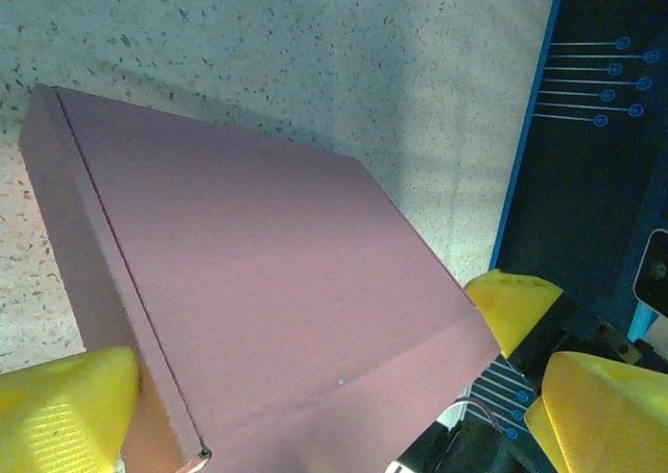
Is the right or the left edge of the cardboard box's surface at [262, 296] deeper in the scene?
right

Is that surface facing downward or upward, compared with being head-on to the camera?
up

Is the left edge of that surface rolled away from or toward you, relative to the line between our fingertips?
toward

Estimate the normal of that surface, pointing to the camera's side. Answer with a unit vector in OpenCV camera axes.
x=0.57, y=-0.66, z=-0.50

